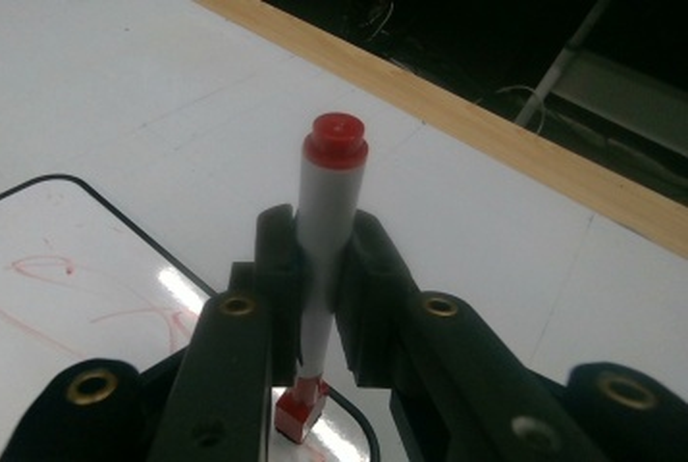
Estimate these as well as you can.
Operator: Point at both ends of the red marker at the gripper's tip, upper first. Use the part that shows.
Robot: column 337, row 113 and column 304, row 443
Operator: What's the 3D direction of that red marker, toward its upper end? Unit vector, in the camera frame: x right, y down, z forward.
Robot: (0.11, -0.82, -0.57)
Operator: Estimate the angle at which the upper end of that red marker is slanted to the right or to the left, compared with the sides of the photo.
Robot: 6° right
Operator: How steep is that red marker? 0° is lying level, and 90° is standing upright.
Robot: 75°
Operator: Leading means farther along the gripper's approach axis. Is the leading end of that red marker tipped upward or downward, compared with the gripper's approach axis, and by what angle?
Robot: 73° down
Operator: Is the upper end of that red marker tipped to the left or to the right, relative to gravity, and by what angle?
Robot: 11° left
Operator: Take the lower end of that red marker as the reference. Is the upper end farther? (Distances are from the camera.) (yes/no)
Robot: No
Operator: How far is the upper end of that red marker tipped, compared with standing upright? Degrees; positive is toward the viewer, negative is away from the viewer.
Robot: -10
